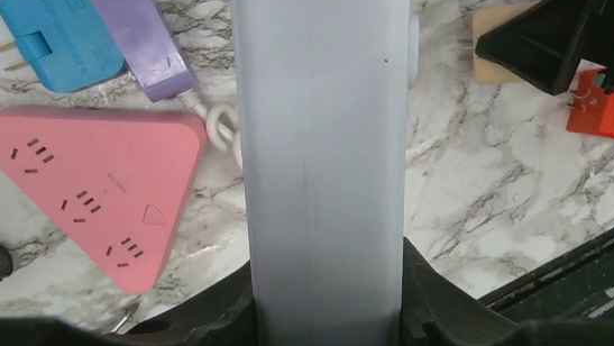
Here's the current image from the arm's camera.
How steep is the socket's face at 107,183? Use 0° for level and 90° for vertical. 11°
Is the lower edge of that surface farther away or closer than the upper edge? farther away
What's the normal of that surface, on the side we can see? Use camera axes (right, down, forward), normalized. x=0.02, y=0.31, z=-0.95
